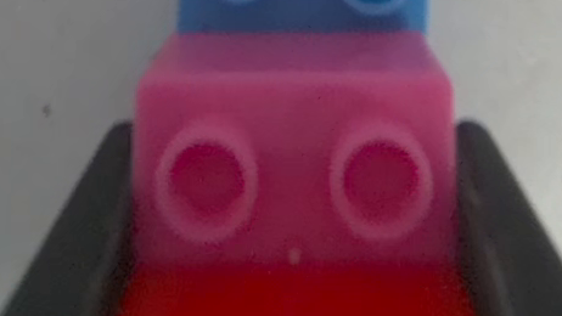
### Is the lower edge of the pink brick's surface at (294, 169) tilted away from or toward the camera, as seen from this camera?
away from the camera

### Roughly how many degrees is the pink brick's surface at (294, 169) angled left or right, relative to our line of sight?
1 deg left

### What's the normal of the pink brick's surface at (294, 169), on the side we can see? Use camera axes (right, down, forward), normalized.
(-0.03, 0.34, -0.94)

